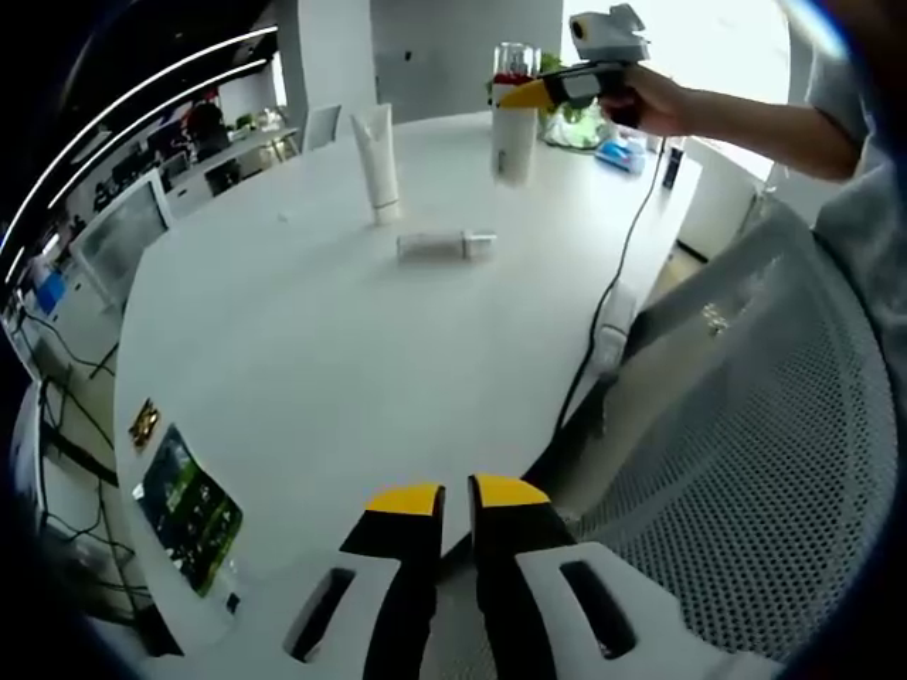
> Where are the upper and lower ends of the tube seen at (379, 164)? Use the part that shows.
(372, 106) and (387, 222)
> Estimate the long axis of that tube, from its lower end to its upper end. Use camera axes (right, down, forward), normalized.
[-0.03, -0.66, -0.75]
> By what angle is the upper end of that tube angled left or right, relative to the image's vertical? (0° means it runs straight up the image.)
left by 8°
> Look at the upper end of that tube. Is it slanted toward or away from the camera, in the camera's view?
toward
